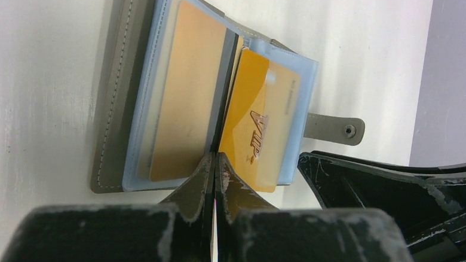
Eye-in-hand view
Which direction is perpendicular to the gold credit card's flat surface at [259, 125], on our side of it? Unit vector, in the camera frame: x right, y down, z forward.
x=0.62, y=0.15, z=-0.77
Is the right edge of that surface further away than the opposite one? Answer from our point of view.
Yes
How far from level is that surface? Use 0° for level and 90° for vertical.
6°
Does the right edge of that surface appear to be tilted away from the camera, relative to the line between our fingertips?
Yes
